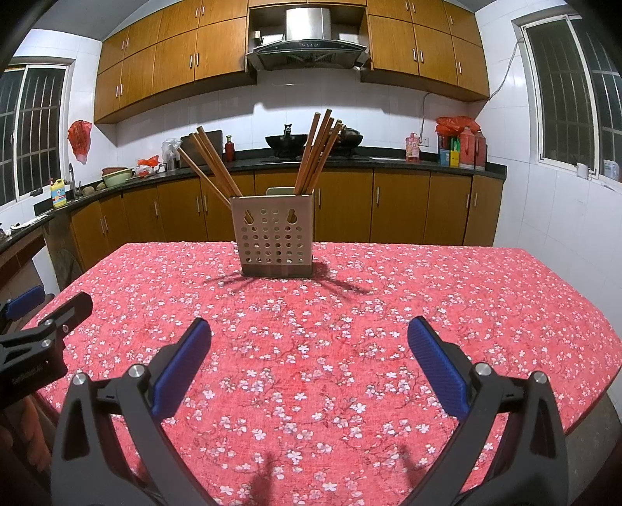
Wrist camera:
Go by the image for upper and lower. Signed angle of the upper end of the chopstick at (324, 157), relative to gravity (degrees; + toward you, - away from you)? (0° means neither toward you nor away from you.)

20

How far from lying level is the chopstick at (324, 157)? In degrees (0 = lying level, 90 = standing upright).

61 deg

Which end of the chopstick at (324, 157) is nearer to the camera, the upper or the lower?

upper

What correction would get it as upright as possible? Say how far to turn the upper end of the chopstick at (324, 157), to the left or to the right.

turn it 23 deg left

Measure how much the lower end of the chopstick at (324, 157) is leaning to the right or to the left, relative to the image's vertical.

24 deg left

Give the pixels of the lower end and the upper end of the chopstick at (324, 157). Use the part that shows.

(307, 195) and (341, 120)

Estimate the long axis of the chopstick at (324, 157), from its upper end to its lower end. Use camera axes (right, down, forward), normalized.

x=-0.35, y=0.65, z=0.67

